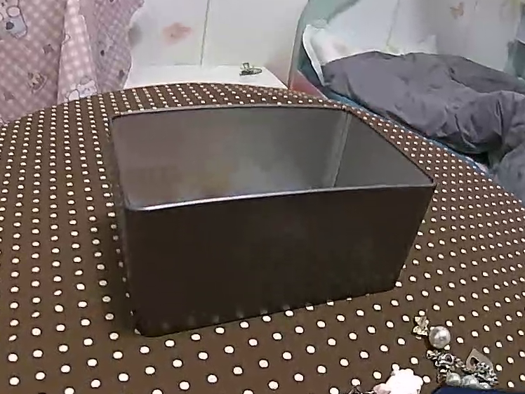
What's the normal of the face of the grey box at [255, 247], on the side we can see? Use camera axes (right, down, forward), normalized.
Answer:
[0.35, 0.53, -0.77]
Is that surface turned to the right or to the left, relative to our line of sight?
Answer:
right
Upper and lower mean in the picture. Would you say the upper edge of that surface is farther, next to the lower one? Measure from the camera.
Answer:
no
